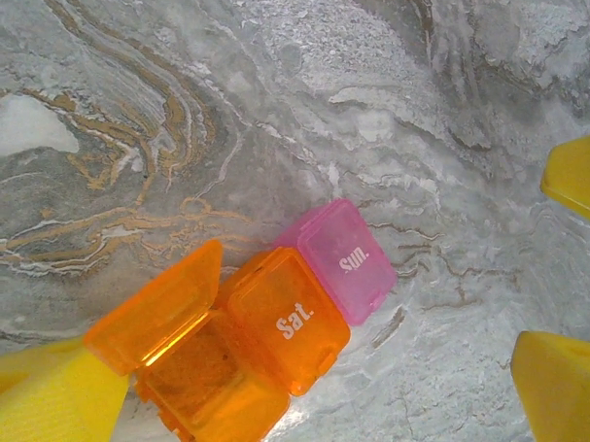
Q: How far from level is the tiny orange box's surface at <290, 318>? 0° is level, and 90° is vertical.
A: 2 degrees
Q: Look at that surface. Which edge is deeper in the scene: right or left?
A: right
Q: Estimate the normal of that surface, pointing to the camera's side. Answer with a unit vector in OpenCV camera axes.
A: x=0.51, y=-0.15, z=-0.85
